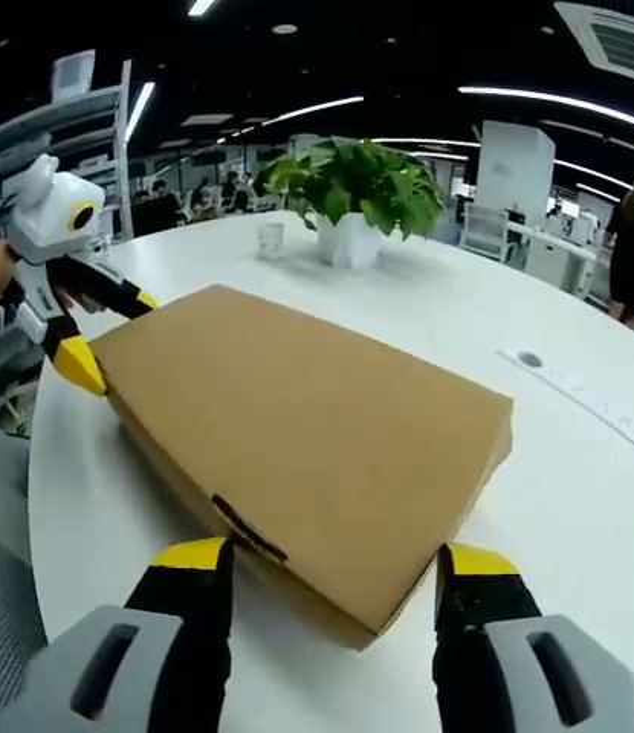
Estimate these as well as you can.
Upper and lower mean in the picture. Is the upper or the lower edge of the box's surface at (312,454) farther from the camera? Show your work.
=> Normal (right, down, forward): [-0.03, -0.83, -0.56]
Result: upper
